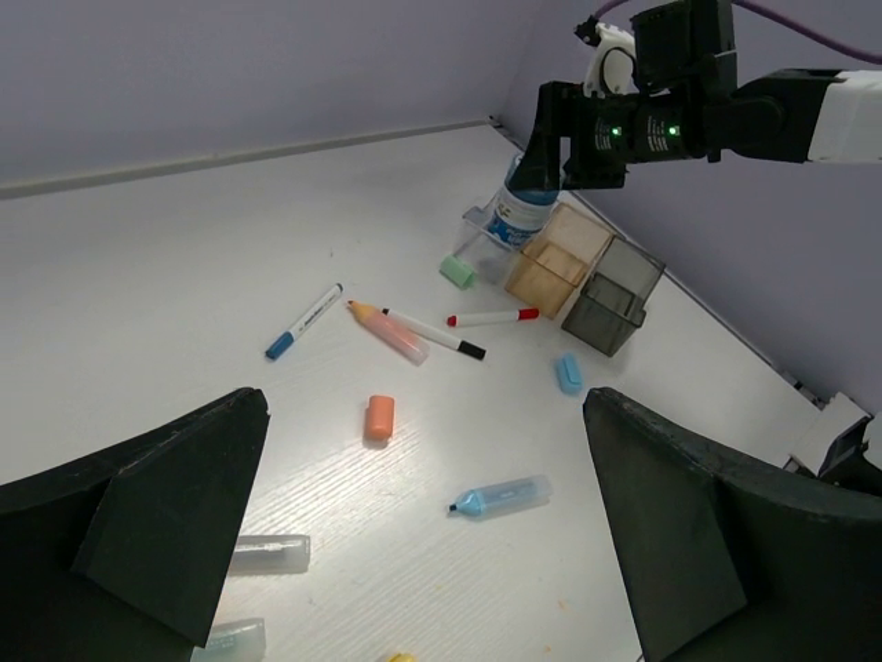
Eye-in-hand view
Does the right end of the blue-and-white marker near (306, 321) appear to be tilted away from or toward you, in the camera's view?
away
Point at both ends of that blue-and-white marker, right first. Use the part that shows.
(342, 286) and (268, 358)
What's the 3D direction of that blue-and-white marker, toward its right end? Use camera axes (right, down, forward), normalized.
[0.38, -0.56, 0.74]
